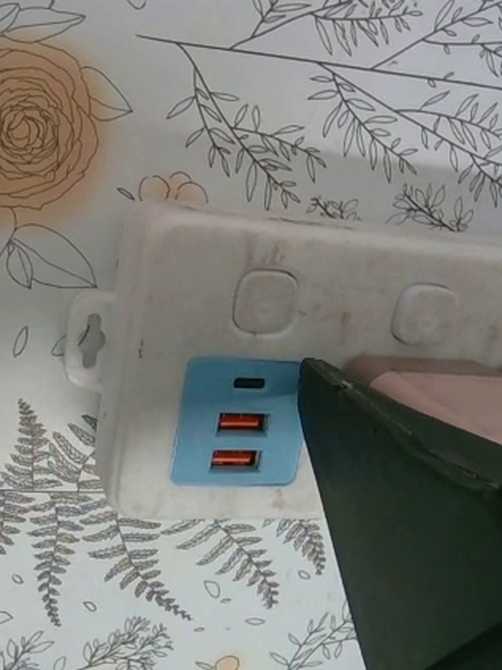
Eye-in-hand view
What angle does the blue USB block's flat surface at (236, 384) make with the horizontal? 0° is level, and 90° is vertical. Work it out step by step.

Normal (right, down, forward): (0.38, 0.31, -0.87)
Up: (0.37, 0.32, -0.87)
Result: 1°

